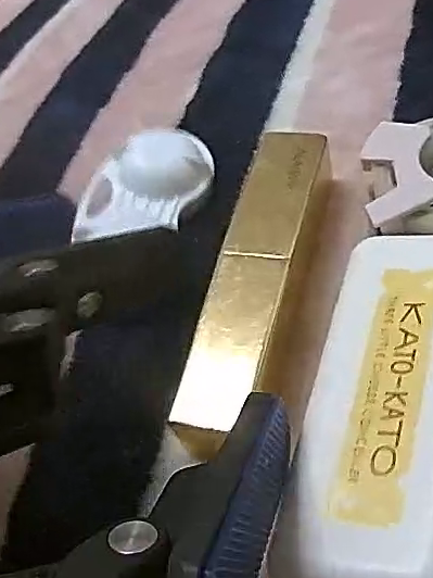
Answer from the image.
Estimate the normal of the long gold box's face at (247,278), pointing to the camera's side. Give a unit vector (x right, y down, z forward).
x=-0.30, y=-0.58, z=-0.75
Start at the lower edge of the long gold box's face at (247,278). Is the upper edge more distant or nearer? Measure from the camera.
More distant.
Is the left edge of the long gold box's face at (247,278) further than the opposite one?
Yes.
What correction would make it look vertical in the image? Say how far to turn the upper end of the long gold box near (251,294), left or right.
Turn it left by 20°.
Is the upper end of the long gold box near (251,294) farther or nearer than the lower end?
Farther.
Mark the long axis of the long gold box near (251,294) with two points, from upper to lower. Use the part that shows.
(315,132) and (194,458)
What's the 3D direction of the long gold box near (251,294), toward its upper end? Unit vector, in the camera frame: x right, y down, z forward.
x=0.33, y=-0.80, z=0.49
